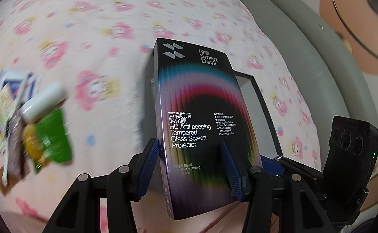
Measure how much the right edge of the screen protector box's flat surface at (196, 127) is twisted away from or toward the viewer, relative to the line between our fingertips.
Away by 21°

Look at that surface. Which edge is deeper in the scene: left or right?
Right

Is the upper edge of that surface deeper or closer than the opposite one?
Deeper

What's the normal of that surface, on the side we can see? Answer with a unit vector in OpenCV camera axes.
(0.37, -0.36, -0.86)

